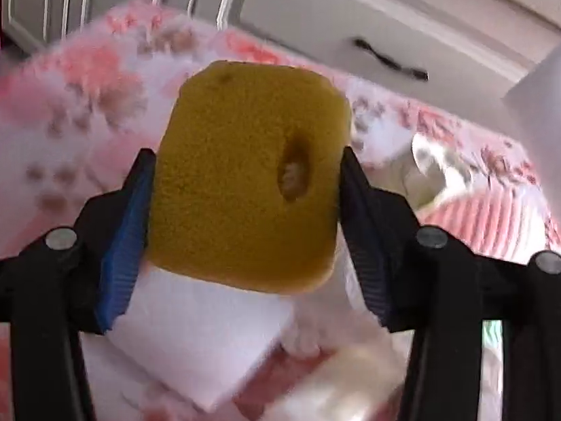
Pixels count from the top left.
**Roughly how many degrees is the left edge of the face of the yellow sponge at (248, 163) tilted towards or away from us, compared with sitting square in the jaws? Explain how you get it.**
Normal (right, down, forward): [0.04, -0.27, -0.96]
Line between the fingertips: [1.00, -0.01, 0.09]
Result: 3° away.

